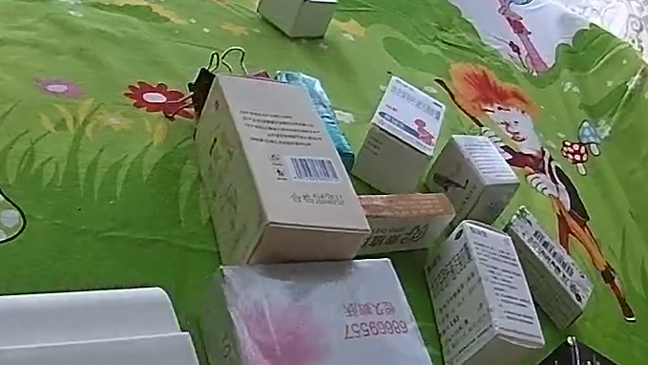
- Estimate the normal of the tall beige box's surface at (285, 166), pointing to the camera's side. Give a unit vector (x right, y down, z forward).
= (0.40, -0.68, -0.61)
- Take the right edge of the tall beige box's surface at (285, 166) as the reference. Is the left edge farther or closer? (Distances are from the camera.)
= Closer.
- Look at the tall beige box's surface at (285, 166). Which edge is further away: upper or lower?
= Upper.
